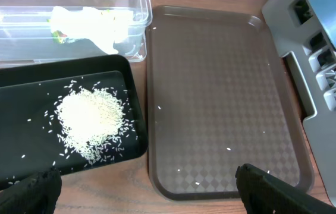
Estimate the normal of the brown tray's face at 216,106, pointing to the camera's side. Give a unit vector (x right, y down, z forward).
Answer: [0.23, -0.35, -0.91]
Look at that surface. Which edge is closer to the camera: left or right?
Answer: The left edge
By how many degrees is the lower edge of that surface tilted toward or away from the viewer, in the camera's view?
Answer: 23 degrees toward the viewer
